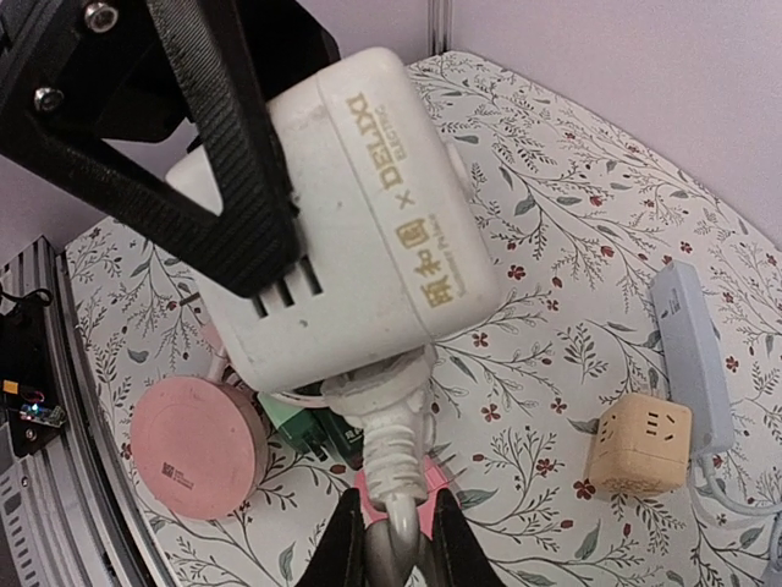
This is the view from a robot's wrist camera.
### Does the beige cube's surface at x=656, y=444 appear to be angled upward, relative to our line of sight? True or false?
True

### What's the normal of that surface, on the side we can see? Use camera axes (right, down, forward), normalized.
x=-0.06, y=-0.57, z=-0.82

